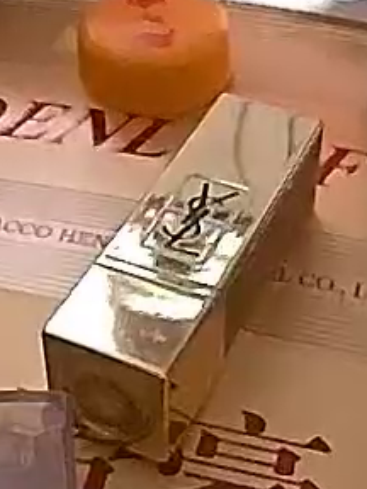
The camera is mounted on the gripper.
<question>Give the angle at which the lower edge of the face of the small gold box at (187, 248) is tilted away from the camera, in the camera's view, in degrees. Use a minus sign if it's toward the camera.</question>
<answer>-45</answer>
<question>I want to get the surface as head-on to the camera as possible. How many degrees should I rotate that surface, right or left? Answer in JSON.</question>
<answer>{"turn": "left", "degrees": 5}</answer>
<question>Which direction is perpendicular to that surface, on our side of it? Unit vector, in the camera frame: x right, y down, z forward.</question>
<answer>(0.06, -0.71, -0.70)</answer>
